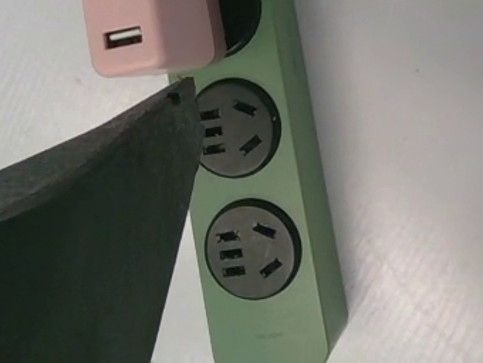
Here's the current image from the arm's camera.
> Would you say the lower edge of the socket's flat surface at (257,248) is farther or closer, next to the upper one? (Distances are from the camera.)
Farther.
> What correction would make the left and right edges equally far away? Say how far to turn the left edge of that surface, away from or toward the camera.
Turn it 20 degrees toward the camera.
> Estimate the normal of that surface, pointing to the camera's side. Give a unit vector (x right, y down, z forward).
[-0.35, 0.22, -0.91]
